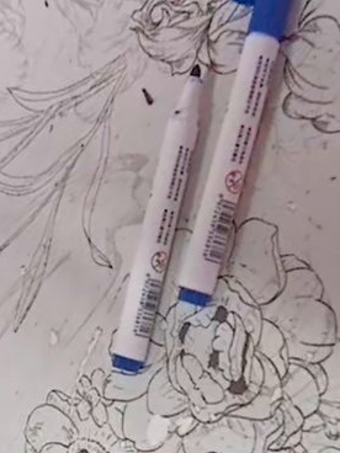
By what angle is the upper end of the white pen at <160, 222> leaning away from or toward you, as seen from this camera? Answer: Away by 6°.
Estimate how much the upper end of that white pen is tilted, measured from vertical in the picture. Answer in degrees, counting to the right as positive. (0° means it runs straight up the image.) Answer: 13
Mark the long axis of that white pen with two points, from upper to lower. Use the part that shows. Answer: <197, 65> and <124, 372>
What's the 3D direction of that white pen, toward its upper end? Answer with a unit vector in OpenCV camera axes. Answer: x=0.24, y=-0.97, z=0.10
